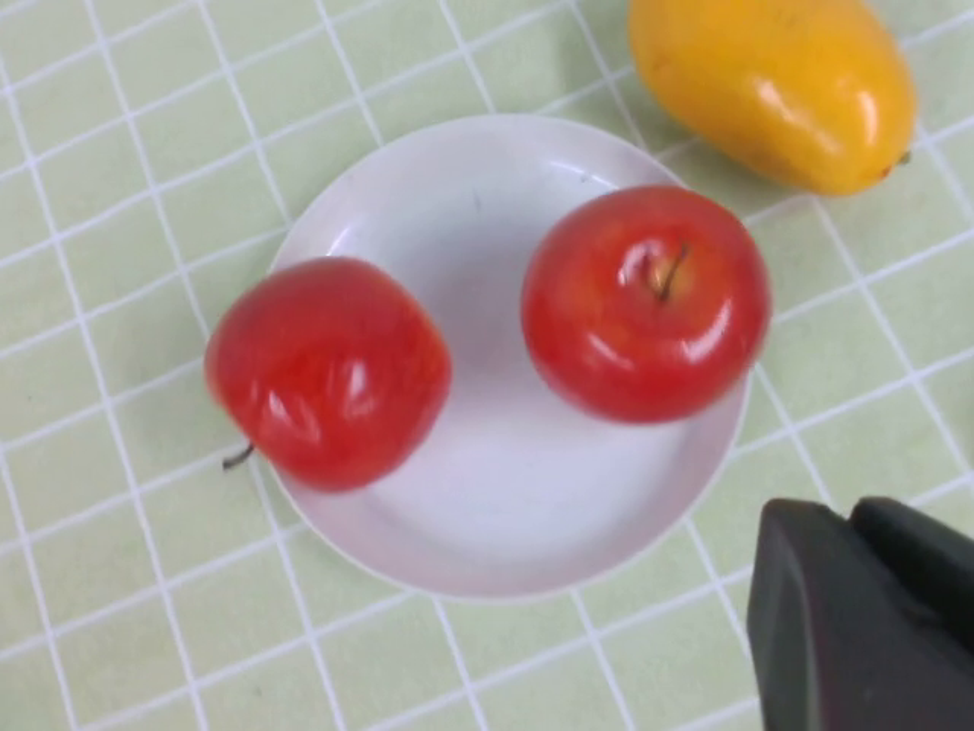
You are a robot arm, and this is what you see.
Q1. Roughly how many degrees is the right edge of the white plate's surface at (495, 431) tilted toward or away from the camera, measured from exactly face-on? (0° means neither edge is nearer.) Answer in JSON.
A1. {"direction": "toward", "degrees": 8}

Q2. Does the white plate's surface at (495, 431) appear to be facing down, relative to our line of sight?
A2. no

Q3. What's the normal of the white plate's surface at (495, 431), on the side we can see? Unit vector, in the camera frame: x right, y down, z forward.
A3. [-0.14, -0.28, -0.95]

